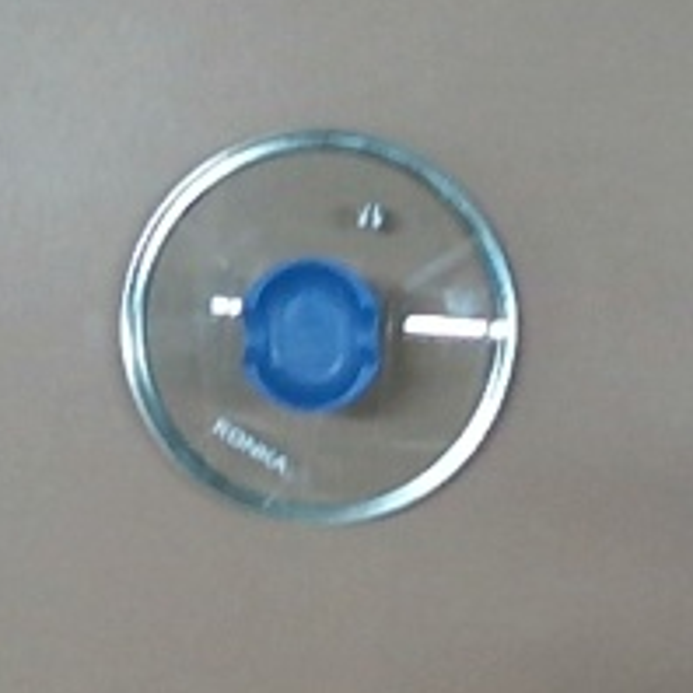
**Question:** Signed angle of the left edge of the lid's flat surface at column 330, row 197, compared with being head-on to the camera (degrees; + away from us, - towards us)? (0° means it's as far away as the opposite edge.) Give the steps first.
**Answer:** Normal (right, down, forward): x=-0.04, y=0.03, z=-1.00
Result: 3

